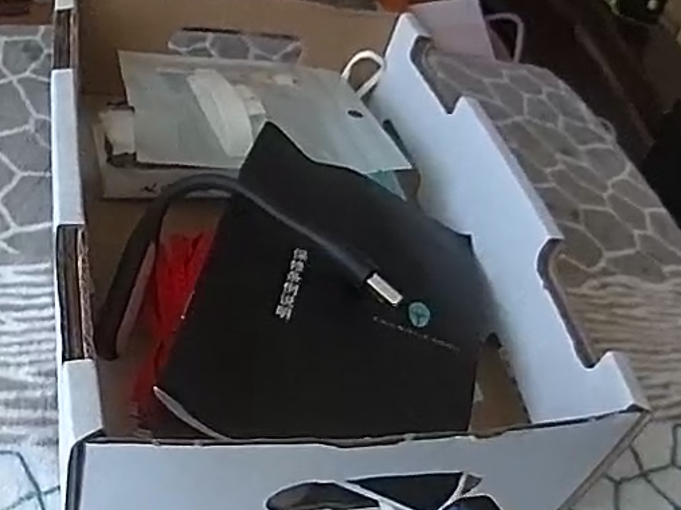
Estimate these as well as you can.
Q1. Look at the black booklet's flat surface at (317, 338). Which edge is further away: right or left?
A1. Right.

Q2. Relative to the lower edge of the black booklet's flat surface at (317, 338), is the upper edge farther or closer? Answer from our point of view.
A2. Farther.

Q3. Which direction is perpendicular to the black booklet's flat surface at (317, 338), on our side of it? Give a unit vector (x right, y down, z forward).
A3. [0.35, -0.66, -0.67]

